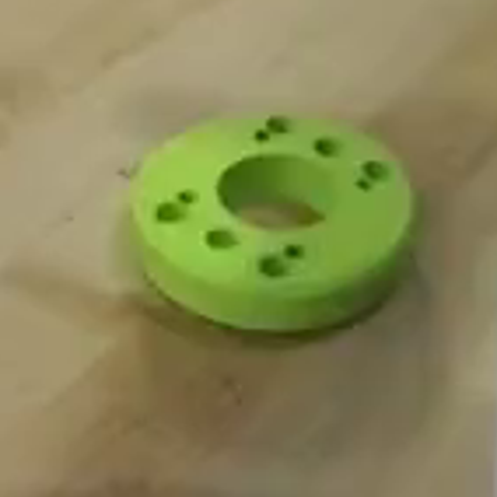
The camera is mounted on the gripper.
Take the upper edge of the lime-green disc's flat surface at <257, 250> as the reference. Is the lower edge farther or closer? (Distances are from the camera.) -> closer
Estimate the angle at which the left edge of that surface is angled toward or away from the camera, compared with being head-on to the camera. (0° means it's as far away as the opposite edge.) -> toward by 4°
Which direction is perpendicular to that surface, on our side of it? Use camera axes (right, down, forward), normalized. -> [0.04, -0.73, -0.68]
